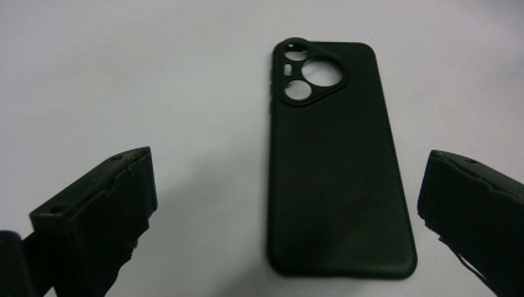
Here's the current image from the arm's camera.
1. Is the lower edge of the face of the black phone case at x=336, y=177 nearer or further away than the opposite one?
nearer
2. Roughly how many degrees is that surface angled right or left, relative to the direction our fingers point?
1° left
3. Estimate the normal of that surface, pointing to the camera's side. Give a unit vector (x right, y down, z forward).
[-0.01, -0.46, -0.89]
